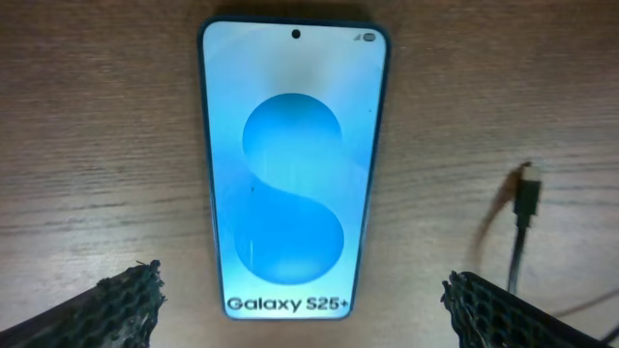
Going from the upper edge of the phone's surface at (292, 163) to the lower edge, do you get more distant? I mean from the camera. Yes.
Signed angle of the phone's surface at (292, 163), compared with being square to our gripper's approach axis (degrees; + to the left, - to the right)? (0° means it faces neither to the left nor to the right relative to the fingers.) -4
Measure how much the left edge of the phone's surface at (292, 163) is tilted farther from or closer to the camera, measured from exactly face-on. 1° closer to the camera.
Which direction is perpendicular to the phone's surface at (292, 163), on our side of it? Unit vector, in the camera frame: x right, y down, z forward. x=0.06, y=0.42, z=-0.91
